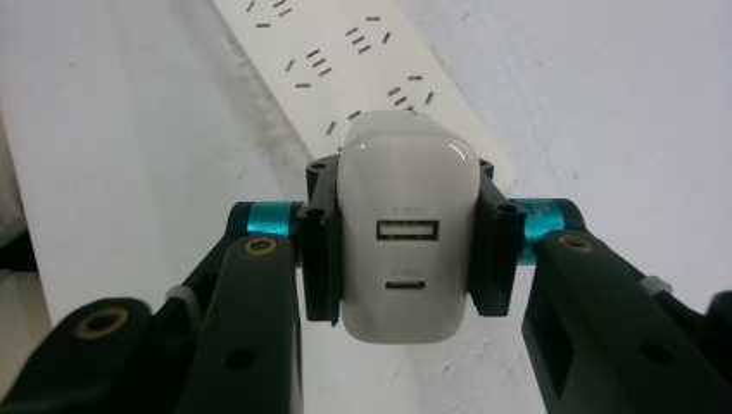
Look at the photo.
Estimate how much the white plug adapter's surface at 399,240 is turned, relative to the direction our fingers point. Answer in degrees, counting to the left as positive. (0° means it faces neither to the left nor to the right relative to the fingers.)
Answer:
3
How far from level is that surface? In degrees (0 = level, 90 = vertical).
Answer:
26°
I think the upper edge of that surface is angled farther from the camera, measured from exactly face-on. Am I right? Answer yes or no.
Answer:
no
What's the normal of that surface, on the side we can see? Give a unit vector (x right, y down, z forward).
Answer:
x=-0.04, y=0.27, z=-0.96
